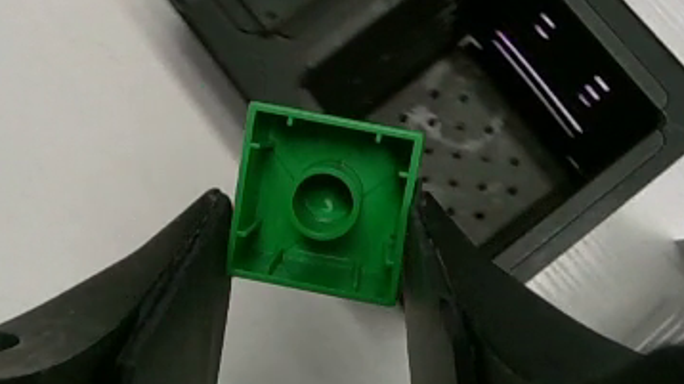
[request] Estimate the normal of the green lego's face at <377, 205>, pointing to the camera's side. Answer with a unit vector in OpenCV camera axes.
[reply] (-0.04, -0.03, -1.00)
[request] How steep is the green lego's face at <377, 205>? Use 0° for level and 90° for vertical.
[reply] 5°
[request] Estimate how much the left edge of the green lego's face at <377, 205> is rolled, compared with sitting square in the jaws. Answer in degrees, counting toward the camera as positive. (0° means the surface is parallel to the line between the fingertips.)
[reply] -1
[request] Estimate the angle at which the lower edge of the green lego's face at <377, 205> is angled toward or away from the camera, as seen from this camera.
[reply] 1° toward the camera
